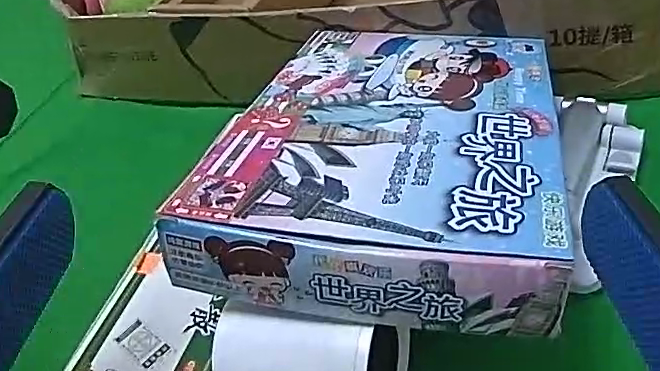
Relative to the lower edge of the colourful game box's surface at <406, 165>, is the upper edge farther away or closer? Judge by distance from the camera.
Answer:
Farther away.
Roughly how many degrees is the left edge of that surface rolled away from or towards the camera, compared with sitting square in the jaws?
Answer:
Away from the camera by 3°.
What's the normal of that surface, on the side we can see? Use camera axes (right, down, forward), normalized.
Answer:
x=-0.04, y=-0.83, z=-0.56
